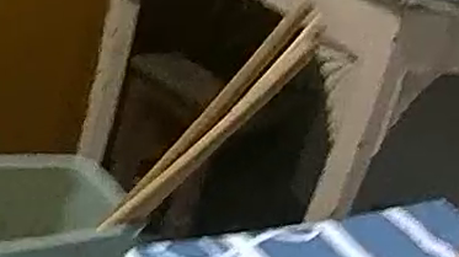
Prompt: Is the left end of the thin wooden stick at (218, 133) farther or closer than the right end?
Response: farther

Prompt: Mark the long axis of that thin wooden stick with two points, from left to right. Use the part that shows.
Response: (104, 235) and (324, 26)

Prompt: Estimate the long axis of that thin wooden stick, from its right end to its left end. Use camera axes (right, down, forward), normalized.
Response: x=-0.72, y=0.64, z=0.25

